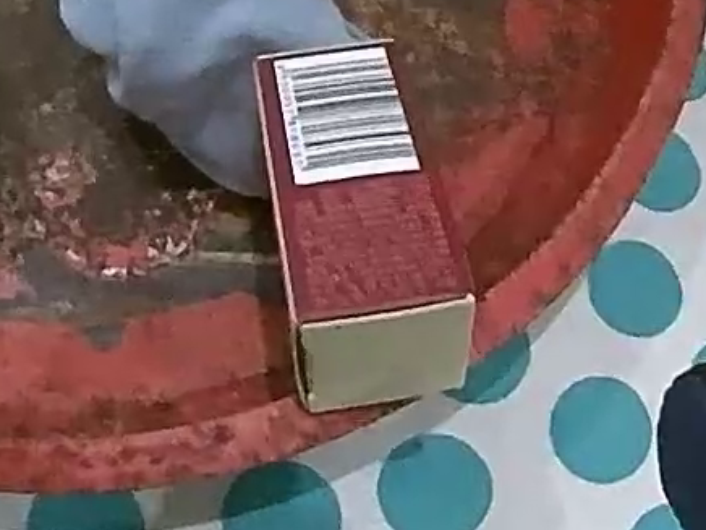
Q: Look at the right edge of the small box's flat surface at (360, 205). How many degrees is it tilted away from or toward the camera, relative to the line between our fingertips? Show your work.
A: Normal (right, down, forward): x=-0.01, y=-0.59, z=-0.81
Line between the fingertips: x=0.99, y=-0.01, z=0.11
Result: Toward the camera by 5°
